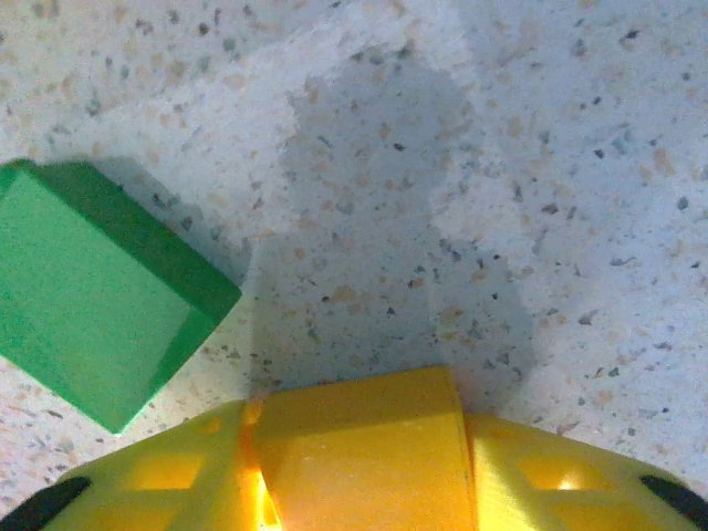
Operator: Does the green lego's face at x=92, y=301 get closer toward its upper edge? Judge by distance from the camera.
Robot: Yes.
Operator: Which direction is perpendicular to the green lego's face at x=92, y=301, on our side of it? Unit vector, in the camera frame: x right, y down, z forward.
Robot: x=-0.03, y=0.28, z=-0.96
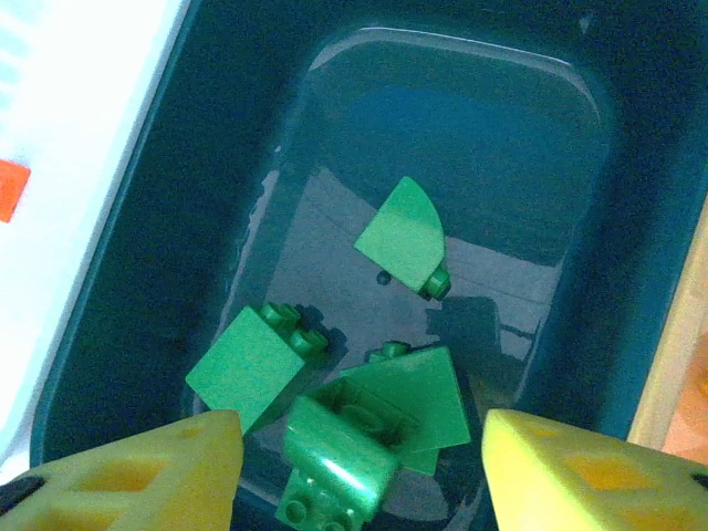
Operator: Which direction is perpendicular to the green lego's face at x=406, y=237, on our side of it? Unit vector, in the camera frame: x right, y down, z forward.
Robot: x=-0.23, y=-0.11, z=-0.97
